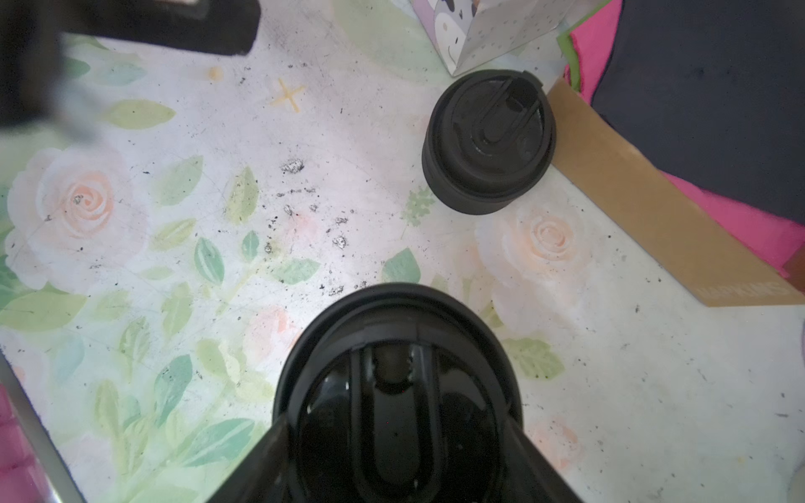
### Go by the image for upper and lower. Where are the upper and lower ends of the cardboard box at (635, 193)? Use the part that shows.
(543, 96) and (755, 320)

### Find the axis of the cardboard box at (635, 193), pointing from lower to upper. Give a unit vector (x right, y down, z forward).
x=-0.73, y=-0.69, z=-0.01

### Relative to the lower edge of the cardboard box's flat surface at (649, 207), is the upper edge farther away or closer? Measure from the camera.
closer

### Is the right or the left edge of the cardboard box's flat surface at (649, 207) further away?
left

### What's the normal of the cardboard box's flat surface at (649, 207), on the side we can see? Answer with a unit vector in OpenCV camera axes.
x=-0.67, y=0.72, z=-0.18

